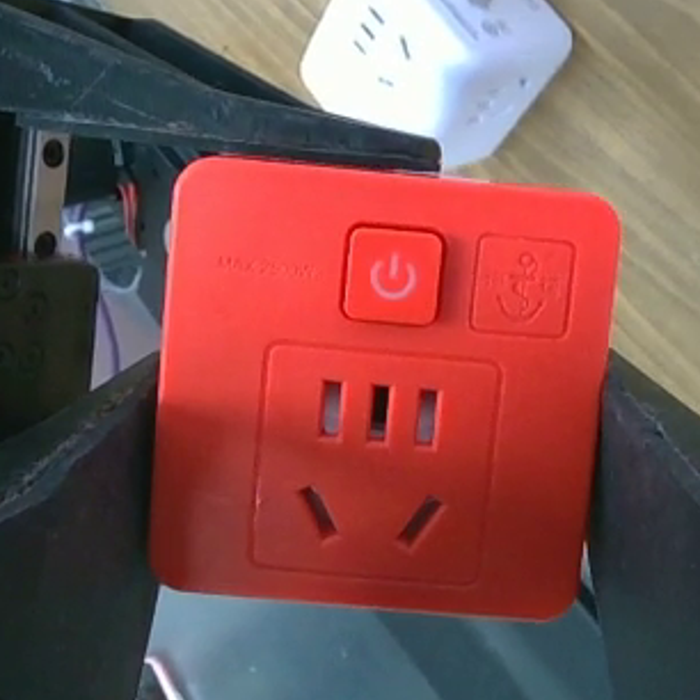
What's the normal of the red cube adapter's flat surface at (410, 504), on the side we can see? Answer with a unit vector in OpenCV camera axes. (-0.06, 0.16, -0.98)
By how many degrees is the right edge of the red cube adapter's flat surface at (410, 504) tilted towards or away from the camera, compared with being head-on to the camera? 0 degrees.
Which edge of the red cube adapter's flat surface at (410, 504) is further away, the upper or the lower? The lower edge.
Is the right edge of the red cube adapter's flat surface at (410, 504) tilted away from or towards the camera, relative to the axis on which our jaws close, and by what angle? Away from the camera by 1 degree.
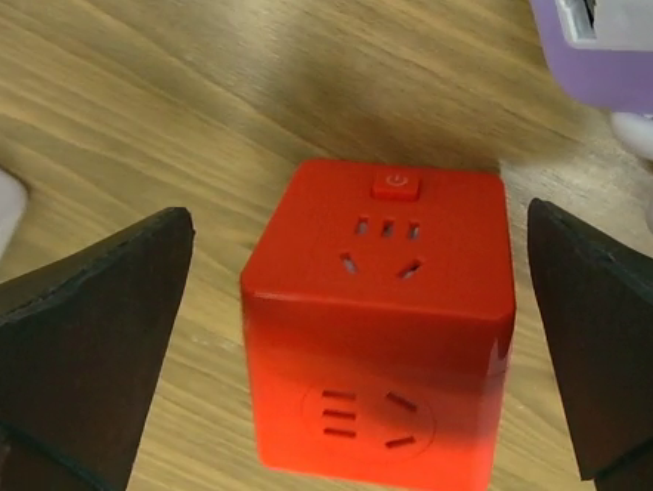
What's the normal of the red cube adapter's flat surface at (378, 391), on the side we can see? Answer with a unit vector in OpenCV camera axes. (-0.21, 0.57, -0.80)
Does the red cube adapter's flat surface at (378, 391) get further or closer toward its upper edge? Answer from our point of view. Closer.
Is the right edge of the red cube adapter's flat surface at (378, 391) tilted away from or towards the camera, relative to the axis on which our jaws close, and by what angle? Towards the camera by 8 degrees.
